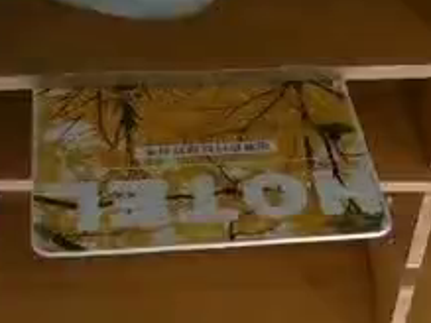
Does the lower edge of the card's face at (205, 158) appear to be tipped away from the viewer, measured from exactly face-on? No.
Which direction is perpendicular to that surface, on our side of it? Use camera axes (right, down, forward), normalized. (0.00, -0.78, -0.62)
